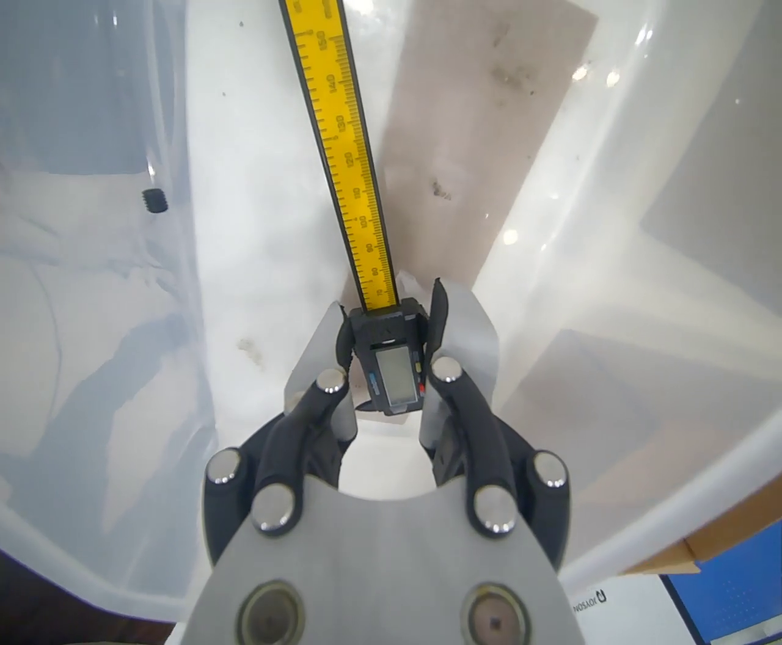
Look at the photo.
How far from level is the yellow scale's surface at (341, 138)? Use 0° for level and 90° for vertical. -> 4°.
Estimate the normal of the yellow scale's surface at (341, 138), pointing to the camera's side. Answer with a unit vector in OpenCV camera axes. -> (0.14, 0.60, -0.78)
